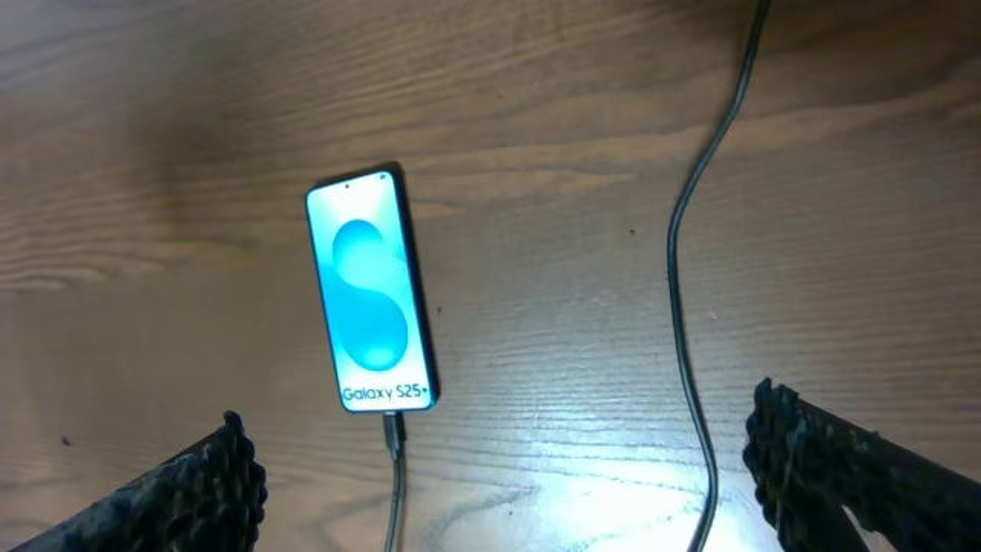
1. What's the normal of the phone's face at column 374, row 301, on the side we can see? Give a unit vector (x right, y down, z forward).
[-0.35, 0.09, -0.93]
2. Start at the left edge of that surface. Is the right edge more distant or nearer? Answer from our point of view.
Nearer.
